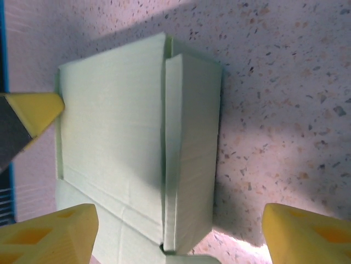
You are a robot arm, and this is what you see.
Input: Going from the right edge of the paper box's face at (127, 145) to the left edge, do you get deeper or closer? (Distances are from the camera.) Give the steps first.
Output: Normal (right, down, forward): (-0.70, 0.03, -0.72)
Result: deeper
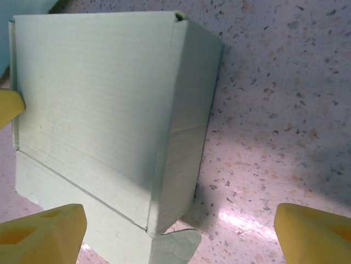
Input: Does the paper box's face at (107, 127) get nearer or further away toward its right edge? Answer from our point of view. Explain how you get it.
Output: Normal (right, down, forward): (-0.53, 0.12, -0.84)
Result: nearer
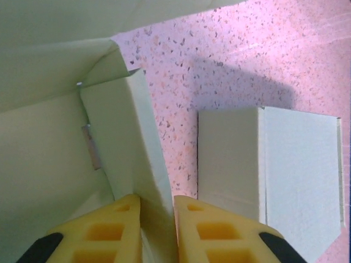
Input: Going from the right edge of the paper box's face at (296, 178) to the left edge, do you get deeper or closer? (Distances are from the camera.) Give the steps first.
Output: Normal (right, down, forward): (0.70, 0.00, -0.71)
Result: closer
